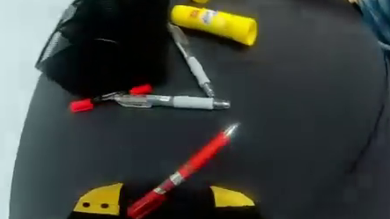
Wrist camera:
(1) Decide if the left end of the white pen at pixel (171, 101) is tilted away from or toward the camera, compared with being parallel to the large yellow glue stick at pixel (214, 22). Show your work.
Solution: Ends: left (113, 100); right (230, 103)
Axis, right to left (right, down, forward): (-0.95, -0.05, 0.31)
Other ends: left (171, 14); right (257, 33)
Other axis, right to left: (-0.78, -0.44, 0.45)
Result: Toward
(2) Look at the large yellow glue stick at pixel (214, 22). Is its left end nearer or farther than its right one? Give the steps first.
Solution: Ends: left (171, 14); right (257, 33)
Axis, right to left (right, down, forward): (-0.78, -0.44, 0.45)
Result: Farther
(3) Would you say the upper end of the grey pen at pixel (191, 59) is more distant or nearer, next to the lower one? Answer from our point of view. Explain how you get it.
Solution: Ends: upper (170, 22); lower (211, 97)
Axis, lower to upper (right, down, forward): (-0.33, -0.79, 0.51)
Result: More distant
